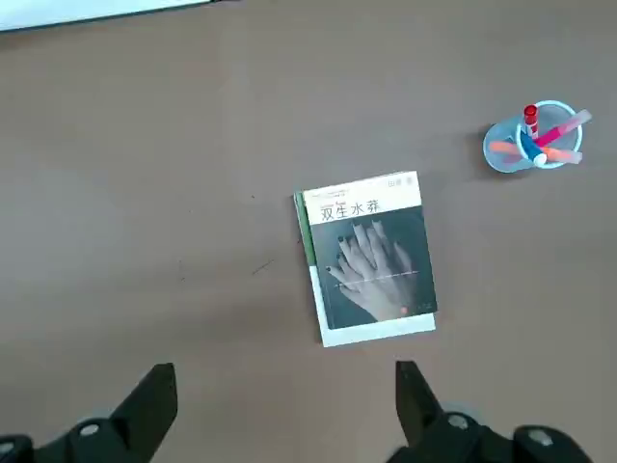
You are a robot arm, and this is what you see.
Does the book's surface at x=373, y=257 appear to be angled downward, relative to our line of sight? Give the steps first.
Normal (right, down, forward): (-0.05, 0.12, -0.99)
Result: yep
